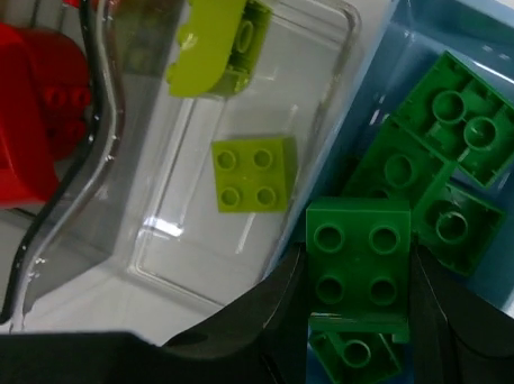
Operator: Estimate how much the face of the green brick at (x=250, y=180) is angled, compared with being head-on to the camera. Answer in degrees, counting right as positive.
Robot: -17
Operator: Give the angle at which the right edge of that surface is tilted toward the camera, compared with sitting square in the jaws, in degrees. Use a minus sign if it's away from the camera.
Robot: 3
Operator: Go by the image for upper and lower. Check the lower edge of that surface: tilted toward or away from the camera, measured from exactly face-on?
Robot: Away
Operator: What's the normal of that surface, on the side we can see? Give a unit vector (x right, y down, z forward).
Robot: [-0.28, 0.21, -0.94]
